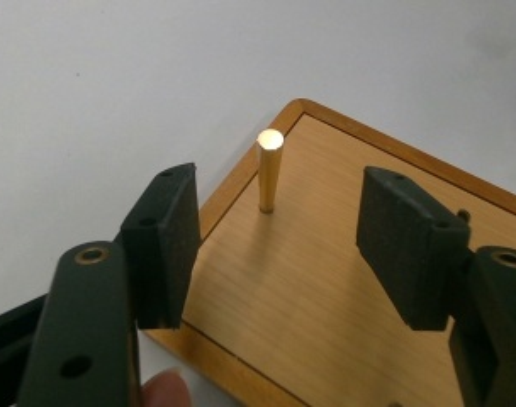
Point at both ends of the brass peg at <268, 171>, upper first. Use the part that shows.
<272, 129> and <265, 212>

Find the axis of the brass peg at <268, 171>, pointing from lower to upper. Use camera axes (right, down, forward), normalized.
(0.02, -0.55, -0.83)

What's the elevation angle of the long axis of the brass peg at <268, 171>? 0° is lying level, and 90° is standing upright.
86 degrees

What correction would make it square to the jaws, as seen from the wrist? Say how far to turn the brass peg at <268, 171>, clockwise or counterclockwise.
turn it 1 degree counterclockwise

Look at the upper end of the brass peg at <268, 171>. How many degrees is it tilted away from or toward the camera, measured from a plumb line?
1 degree away

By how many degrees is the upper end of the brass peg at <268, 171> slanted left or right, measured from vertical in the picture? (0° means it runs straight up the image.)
4 degrees right

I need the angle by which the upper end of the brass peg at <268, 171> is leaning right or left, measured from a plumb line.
3 degrees left

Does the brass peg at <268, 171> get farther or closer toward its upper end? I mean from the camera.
closer

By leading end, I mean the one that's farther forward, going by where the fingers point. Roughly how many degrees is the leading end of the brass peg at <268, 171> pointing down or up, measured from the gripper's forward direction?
51 degrees down

